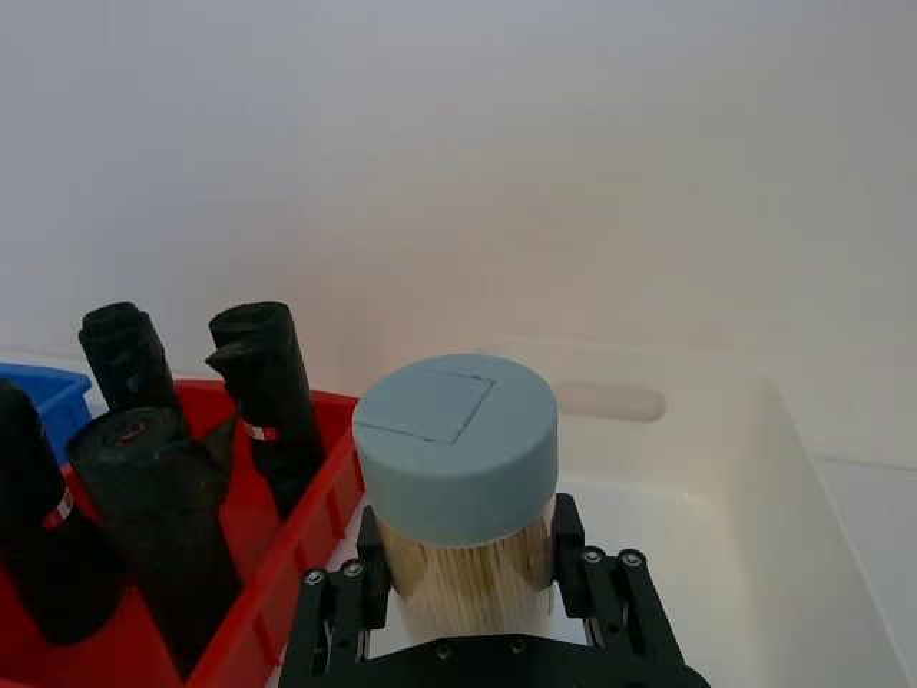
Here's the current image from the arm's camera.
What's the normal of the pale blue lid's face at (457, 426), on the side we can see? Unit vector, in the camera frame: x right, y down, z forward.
[-0.09, -0.85, -0.52]
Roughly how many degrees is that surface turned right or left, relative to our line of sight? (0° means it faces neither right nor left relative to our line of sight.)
8 deg left
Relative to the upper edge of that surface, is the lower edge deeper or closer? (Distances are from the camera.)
closer
